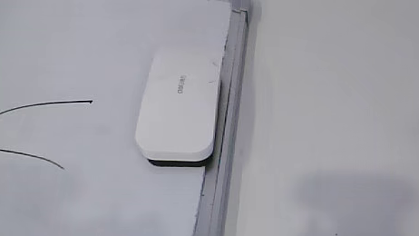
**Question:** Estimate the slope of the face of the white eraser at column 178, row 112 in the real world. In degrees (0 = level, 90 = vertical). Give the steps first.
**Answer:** Normal (right, down, forward): (-0.08, -0.68, -0.73)
Up: (-0.04, -0.70, -0.71)
Result: 3°

